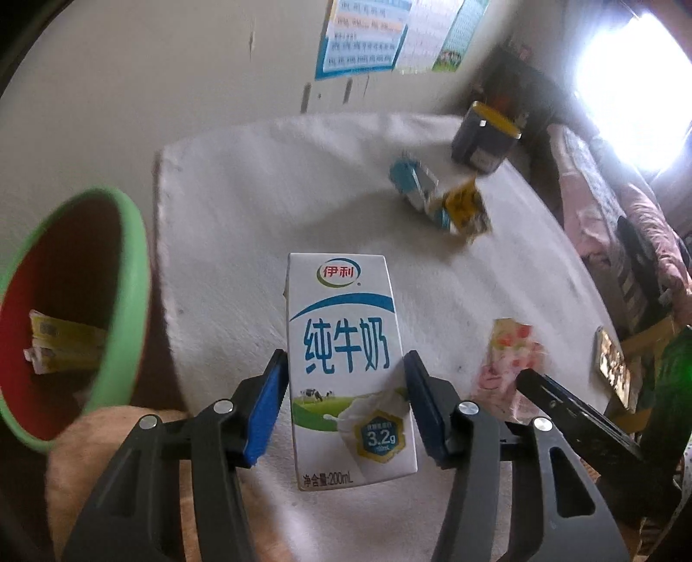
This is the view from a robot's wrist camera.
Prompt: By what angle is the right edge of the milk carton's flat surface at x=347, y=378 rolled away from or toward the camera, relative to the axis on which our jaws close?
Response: away by 7°

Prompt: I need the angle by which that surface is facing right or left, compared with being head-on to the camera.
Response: right by 8°

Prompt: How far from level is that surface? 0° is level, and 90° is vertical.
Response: 6°

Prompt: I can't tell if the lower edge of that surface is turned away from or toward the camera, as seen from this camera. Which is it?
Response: toward

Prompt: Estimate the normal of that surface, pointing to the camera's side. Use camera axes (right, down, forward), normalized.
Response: (0.14, -0.54, -0.83)

